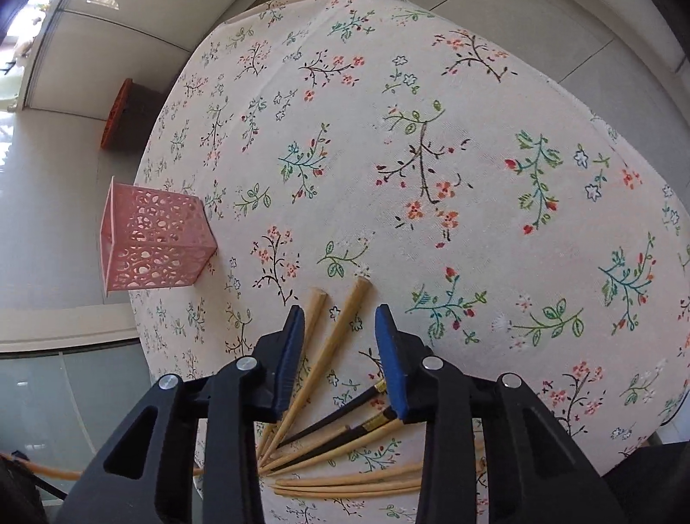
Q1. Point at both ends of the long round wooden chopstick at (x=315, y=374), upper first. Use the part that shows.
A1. (x=366, y=278) and (x=260, y=465)

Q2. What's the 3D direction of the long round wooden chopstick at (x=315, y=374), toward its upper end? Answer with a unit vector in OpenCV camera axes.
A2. (0.41, -0.87, -0.27)

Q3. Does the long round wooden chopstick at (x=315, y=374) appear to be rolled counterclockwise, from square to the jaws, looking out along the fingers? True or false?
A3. False

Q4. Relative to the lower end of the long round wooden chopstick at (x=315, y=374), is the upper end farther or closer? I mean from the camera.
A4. Closer

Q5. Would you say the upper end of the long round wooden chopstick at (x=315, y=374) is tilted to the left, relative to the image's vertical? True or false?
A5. False

